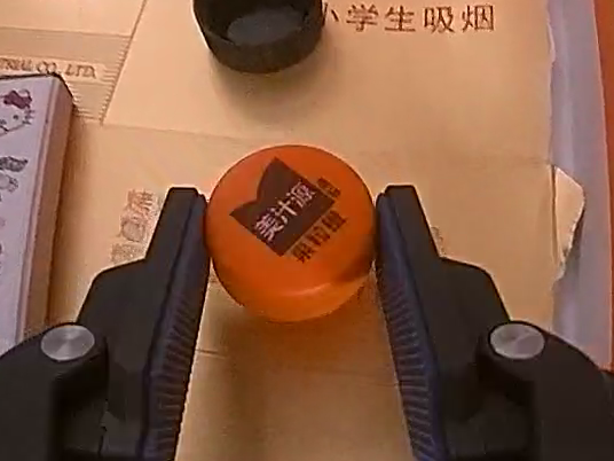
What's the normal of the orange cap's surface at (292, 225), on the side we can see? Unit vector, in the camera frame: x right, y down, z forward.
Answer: [-0.05, -0.41, -0.91]
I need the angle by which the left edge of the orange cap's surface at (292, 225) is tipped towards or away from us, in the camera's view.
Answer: 4 deg away from us
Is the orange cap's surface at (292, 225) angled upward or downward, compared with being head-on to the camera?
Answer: upward
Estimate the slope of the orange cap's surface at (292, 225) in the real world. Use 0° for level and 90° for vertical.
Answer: 4 deg
